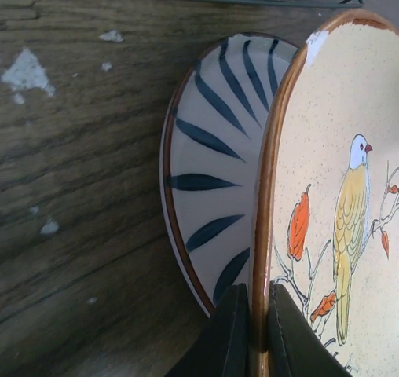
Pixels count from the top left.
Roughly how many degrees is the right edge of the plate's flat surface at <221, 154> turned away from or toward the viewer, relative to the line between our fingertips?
away by 39°
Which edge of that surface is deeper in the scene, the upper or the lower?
upper
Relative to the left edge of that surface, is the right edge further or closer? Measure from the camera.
further
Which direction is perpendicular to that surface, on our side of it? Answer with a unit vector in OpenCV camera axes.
x=0.48, y=-0.20, z=-0.86
